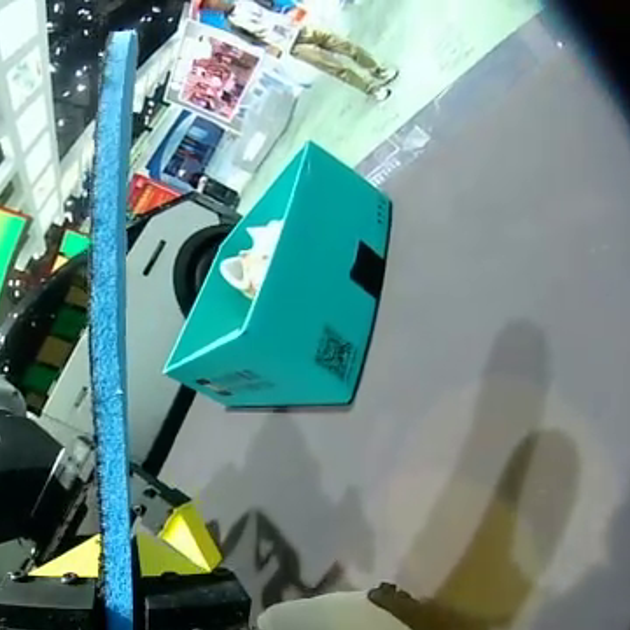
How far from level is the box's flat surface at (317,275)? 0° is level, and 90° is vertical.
89°
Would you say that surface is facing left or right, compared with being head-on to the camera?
right
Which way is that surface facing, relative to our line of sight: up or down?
up
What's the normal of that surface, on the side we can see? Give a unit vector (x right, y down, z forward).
(0.57, -0.24, -0.78)
